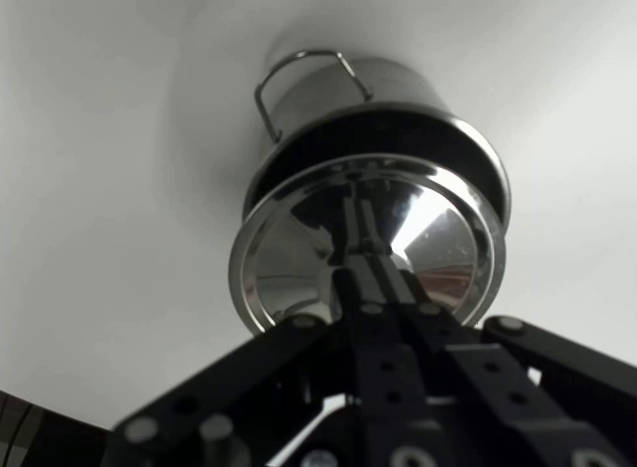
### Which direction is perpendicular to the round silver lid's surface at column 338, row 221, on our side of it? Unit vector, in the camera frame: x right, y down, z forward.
(-0.03, 0.41, -0.91)

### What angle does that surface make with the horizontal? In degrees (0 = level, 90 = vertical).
11°.

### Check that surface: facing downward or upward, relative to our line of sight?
Downward.

